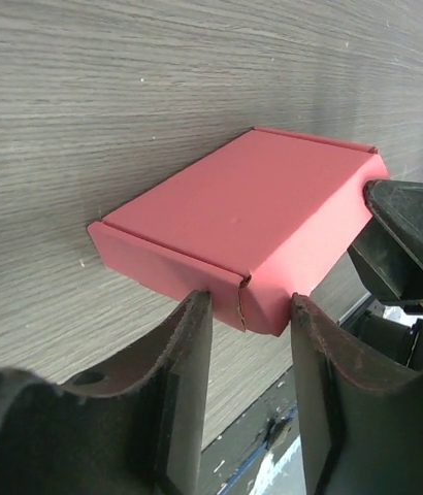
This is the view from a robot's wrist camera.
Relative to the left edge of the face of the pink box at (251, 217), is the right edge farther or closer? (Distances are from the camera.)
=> closer
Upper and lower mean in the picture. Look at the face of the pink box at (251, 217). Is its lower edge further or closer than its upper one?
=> closer
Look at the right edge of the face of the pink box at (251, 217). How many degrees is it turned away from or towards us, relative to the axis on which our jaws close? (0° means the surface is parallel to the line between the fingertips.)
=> 5 deg towards
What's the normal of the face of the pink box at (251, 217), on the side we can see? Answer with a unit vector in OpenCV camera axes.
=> [-0.14, -0.81, -0.57]
